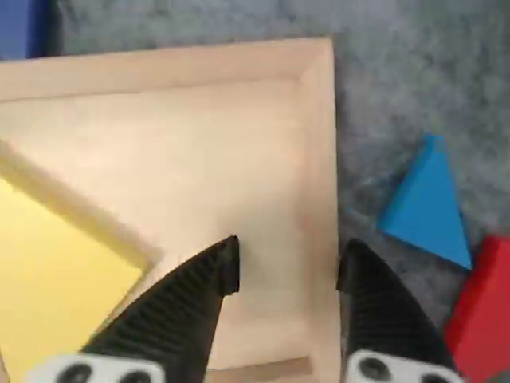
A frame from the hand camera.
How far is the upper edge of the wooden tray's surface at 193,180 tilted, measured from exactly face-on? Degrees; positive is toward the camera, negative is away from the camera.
13
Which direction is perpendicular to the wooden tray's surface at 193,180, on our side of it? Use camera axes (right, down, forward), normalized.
[0.03, 0.25, -0.97]
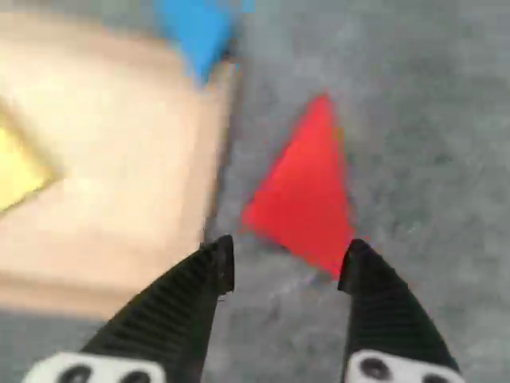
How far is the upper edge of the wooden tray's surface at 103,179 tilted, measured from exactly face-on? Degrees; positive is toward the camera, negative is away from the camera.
12
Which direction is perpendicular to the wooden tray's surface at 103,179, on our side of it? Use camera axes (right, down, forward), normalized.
[0.21, 0.23, -0.95]
